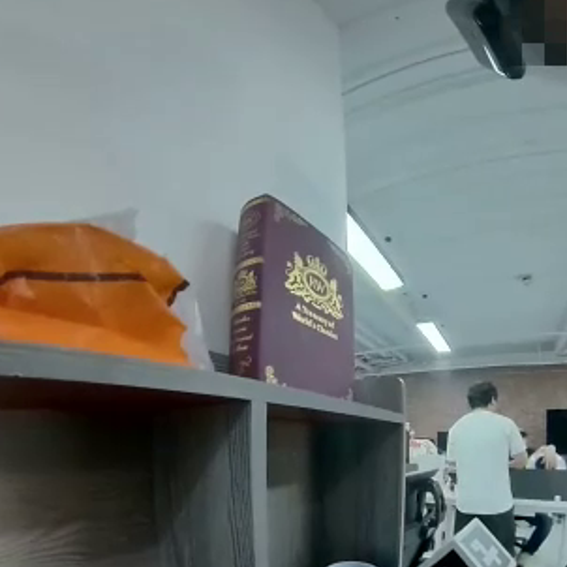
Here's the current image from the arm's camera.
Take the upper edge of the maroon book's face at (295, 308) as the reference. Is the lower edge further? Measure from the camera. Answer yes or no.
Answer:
No.
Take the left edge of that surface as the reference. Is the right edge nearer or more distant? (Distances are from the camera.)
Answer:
More distant.
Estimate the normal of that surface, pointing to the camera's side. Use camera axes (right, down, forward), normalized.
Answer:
(0.69, -0.35, -0.63)
